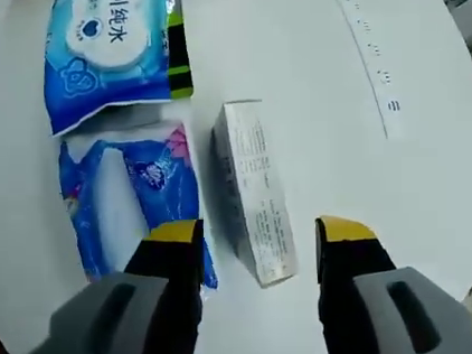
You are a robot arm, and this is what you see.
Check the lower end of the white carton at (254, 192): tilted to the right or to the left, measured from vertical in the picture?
Right.
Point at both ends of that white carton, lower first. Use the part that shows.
(280, 282) and (231, 101)
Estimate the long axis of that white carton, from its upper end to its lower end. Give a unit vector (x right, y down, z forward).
[0.24, 0.97, 0.00]
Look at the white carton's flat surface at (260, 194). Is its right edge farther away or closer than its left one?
Farther away.
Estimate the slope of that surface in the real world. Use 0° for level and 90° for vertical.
1 degree.
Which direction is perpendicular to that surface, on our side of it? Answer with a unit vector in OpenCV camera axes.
[0.25, -0.04, -0.97]
